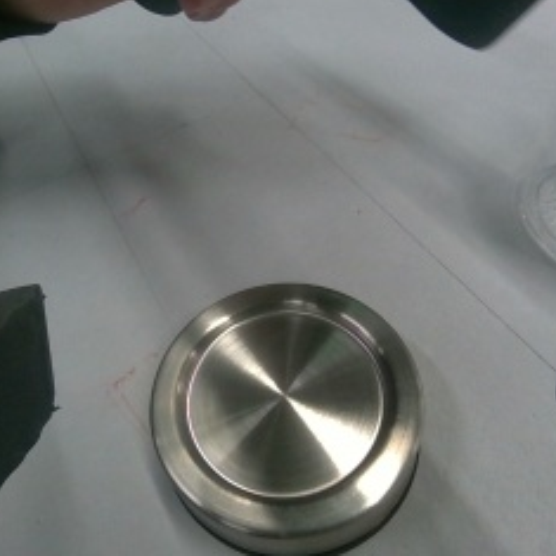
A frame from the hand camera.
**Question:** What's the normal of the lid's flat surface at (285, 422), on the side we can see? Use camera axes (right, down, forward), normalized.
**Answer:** (-0.09, -0.61, -0.79)

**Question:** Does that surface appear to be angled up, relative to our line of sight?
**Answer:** Yes

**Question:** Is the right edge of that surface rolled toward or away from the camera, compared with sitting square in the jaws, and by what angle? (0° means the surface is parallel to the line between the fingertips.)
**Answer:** Toward the camera by 7°

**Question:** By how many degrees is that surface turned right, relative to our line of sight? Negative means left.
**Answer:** -5

